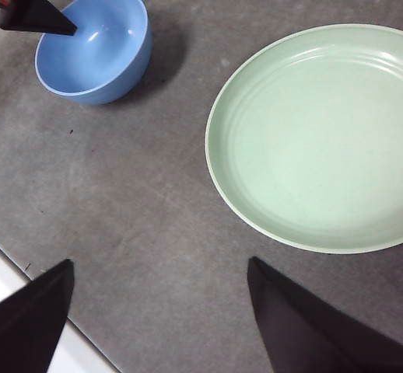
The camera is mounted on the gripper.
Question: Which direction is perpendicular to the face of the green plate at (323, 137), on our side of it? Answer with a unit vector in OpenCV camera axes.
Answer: [-0.27, -0.34, -0.90]

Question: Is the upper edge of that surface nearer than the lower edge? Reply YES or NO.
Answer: NO

